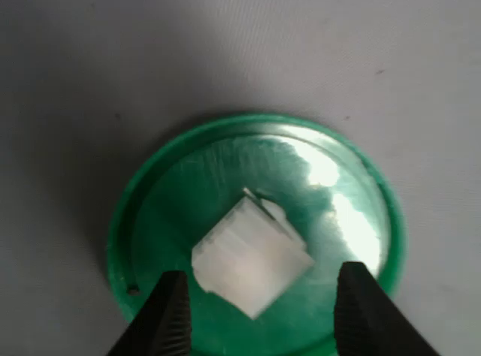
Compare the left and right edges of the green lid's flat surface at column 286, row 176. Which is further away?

Right

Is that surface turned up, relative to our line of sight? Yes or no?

No

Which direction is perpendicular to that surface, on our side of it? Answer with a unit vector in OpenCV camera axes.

x=0.09, y=0.28, z=-0.96

